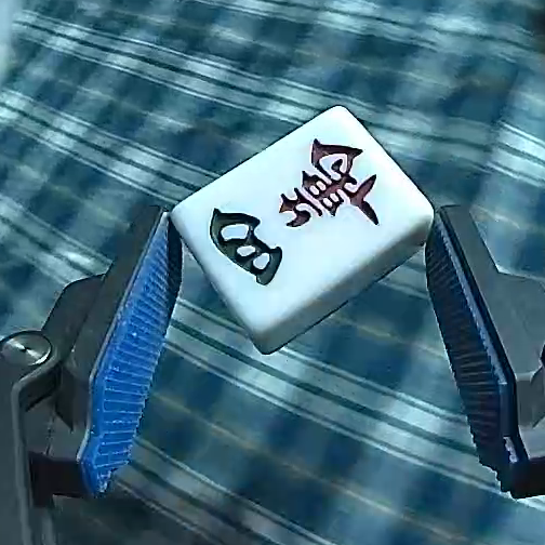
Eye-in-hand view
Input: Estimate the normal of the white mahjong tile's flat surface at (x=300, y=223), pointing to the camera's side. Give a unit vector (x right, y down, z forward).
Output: (-0.11, -0.29, -0.95)
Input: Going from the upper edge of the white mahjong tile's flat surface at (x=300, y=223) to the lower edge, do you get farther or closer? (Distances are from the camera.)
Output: closer
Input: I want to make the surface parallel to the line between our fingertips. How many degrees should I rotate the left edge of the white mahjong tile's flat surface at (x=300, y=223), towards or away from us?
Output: turn it towards us by 4°
